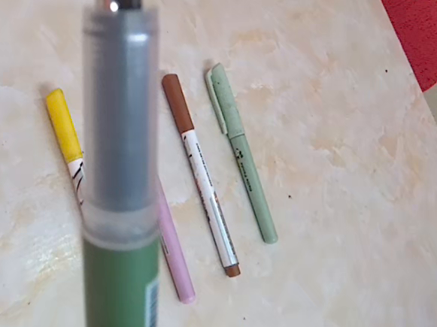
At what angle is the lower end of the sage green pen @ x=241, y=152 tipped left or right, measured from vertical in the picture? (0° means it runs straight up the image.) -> Right by 19 deg.
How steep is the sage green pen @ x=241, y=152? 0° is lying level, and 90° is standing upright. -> 1 deg.
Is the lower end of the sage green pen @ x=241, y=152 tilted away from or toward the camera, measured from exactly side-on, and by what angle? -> Toward by 2 deg.
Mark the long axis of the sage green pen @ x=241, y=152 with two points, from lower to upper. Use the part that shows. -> x=273, y=243 and x=211, y=65
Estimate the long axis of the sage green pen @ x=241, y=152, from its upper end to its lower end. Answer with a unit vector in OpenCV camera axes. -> x=0.34, y=0.94, z=-0.03
